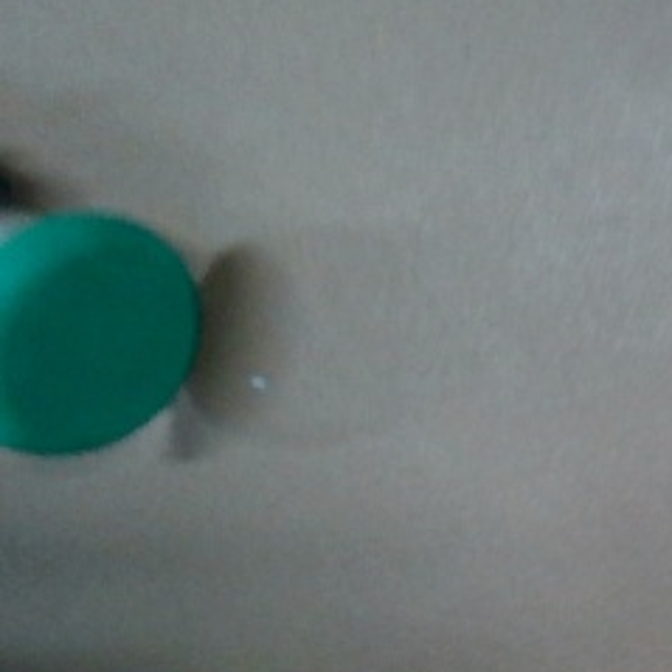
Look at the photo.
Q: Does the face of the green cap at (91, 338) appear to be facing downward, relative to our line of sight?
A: yep
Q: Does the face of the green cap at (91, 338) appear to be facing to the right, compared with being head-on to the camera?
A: yep
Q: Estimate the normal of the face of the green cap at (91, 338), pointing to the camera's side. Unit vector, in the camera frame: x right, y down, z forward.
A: (0.71, 0.29, -0.64)
